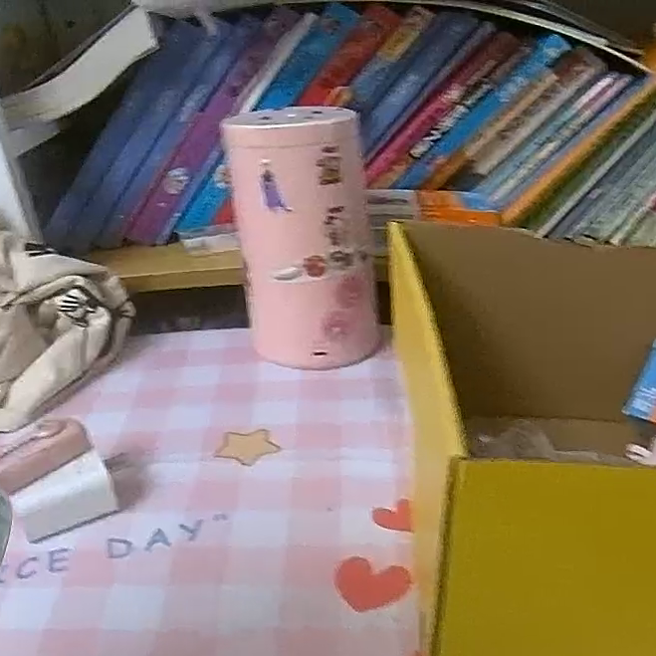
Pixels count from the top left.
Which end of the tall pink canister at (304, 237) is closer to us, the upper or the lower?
upper
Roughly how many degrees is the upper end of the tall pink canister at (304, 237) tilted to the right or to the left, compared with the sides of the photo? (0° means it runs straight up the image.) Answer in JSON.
{"direction": "left", "degrees": 7}
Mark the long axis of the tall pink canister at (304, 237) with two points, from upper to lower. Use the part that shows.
(286, 108) and (318, 369)
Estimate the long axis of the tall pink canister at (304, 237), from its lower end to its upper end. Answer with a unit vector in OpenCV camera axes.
[-0.06, -0.91, -0.41]
